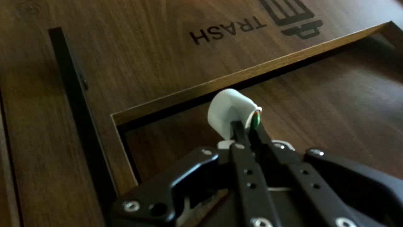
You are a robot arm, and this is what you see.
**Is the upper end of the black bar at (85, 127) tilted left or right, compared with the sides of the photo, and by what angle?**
left by 18 degrees

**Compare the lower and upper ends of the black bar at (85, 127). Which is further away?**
upper

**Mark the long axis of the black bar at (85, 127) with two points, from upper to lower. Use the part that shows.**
(54, 27) and (115, 221)

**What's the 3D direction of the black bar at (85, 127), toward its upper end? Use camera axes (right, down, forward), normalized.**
[-0.44, -0.83, 0.35]

